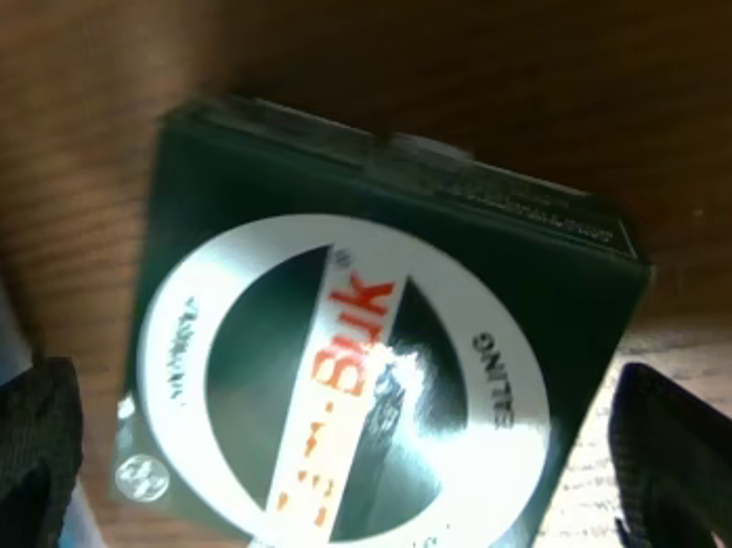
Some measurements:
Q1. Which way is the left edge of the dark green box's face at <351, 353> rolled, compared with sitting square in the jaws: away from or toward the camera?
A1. away

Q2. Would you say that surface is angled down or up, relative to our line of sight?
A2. down

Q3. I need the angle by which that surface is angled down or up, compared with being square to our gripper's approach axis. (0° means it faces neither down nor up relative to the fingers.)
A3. 10° up

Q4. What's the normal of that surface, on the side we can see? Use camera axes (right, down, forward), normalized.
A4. [-0.13, 0.40, -0.91]

